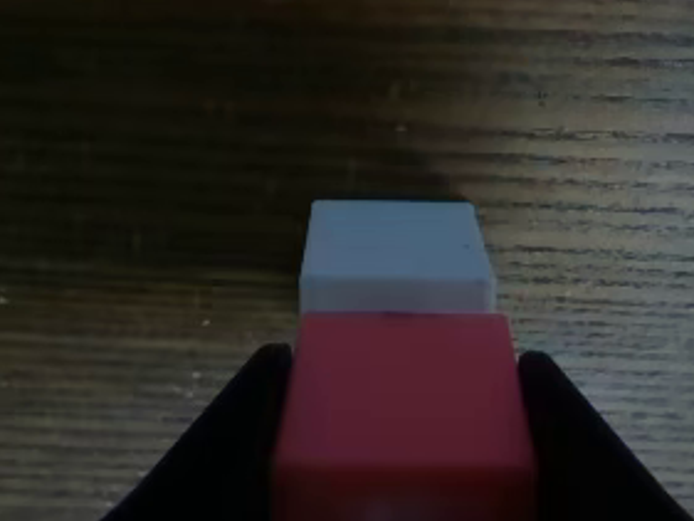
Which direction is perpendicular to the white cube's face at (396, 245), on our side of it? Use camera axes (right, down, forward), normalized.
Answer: (0.02, -0.87, -0.50)
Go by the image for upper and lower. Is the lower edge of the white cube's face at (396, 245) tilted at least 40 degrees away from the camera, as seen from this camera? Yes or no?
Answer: No
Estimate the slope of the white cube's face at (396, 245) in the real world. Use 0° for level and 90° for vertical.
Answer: 86 degrees
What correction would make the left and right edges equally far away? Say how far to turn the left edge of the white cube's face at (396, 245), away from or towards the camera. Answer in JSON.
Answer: {"turn": "away", "degrees": 5}
